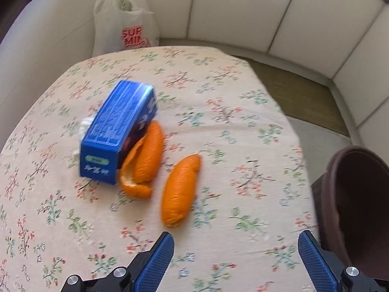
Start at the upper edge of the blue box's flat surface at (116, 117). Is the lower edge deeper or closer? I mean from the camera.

closer

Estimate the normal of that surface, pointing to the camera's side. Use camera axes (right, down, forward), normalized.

[0.12, -0.53, -0.84]

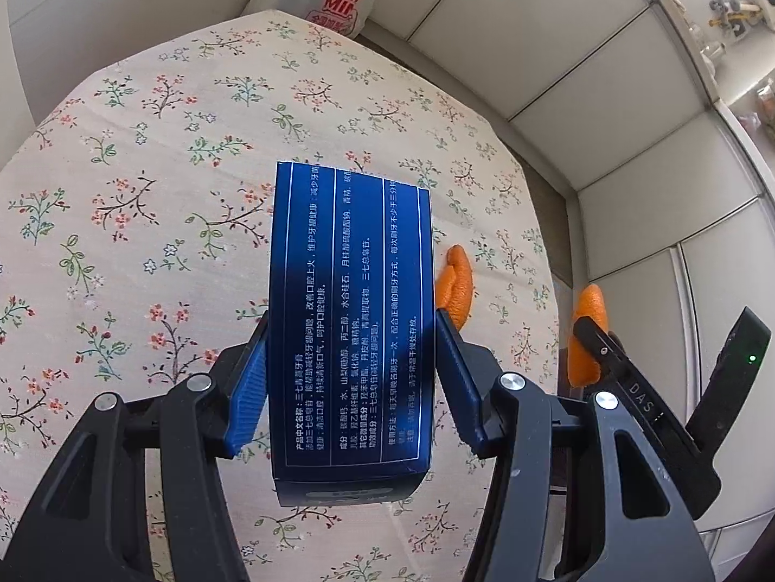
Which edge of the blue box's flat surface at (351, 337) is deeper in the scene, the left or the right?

right

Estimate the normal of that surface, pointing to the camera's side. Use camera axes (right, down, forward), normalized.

[0.32, -0.13, -0.94]

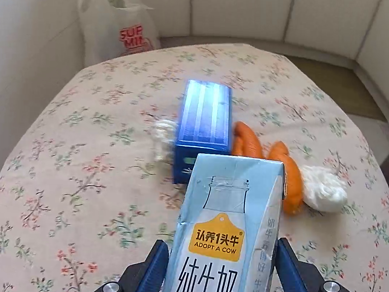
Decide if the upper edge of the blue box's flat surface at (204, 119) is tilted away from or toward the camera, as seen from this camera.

away

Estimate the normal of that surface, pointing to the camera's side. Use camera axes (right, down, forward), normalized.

[0.03, -0.60, -0.80]

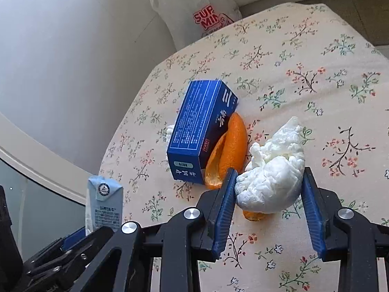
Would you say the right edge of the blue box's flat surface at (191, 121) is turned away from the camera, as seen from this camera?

no

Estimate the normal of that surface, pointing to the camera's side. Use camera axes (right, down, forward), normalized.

[-0.57, -0.37, -0.73]

